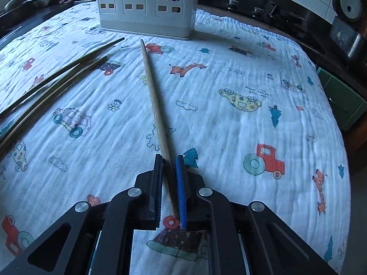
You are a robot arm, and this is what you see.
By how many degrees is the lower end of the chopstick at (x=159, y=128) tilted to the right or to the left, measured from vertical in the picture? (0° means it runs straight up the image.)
12° to the right.
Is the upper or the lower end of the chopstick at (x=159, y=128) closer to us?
The lower end.
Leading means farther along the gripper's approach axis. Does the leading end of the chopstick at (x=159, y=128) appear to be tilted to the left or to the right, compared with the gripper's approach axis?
To the left.
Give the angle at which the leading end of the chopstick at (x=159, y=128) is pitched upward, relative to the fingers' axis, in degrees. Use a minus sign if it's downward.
38
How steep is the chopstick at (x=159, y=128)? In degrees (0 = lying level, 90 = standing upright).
1°.
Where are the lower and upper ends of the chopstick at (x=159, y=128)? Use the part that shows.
(x=179, y=217) and (x=142, y=39)
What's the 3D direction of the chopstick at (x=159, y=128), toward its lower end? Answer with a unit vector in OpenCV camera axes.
[0.25, 0.84, -0.48]
